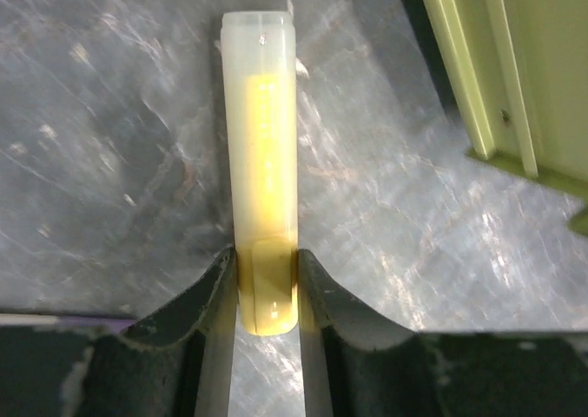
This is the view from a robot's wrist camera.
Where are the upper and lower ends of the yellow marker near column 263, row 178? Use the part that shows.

column 257, row 12 and column 269, row 334

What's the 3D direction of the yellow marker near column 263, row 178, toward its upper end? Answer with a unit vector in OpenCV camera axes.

(-0.01, -0.94, -0.34)

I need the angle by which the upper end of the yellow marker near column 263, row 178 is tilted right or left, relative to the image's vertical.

left by 2 degrees

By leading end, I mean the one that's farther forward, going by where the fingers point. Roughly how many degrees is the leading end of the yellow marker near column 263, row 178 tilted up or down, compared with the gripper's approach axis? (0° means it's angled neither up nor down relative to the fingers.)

up by 59 degrees

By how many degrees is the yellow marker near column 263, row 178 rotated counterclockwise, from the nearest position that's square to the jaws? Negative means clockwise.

1

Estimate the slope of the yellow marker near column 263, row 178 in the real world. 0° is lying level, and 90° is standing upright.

2 degrees

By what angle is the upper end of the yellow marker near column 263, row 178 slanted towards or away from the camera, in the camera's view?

towards the camera by 18 degrees

